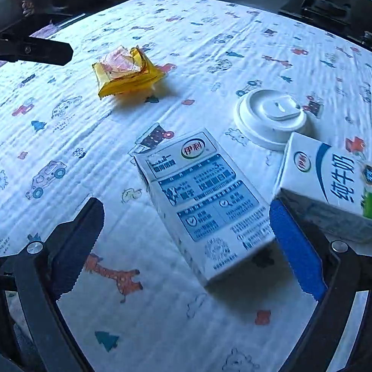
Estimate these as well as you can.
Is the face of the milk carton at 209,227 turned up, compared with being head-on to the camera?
Yes
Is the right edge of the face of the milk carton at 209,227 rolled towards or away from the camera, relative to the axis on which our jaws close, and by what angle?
0 degrees
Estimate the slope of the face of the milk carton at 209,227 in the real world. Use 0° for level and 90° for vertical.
1 degree
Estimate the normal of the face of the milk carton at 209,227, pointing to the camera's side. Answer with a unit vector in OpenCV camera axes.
[0.01, -0.51, -0.86]
